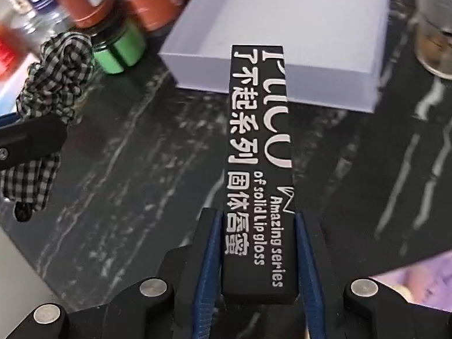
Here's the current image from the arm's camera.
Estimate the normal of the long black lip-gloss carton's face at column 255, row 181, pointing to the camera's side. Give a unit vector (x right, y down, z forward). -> [-0.08, -0.48, -0.87]
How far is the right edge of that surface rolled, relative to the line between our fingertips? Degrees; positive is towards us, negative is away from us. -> 0
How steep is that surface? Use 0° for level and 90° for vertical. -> 14 deg
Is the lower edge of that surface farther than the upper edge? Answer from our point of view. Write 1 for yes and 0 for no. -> 0
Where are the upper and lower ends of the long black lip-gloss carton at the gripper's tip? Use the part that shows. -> column 256, row 44 and column 260, row 303
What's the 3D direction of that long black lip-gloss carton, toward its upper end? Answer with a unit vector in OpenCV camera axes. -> [0.04, -0.88, 0.48]
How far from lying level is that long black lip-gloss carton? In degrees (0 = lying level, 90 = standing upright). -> 4 deg
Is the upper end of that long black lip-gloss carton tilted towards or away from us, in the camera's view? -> away
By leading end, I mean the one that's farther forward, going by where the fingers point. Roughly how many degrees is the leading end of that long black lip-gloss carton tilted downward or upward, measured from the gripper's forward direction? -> up by 39 deg
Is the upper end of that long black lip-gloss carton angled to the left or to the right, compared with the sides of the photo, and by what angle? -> left by 1 deg
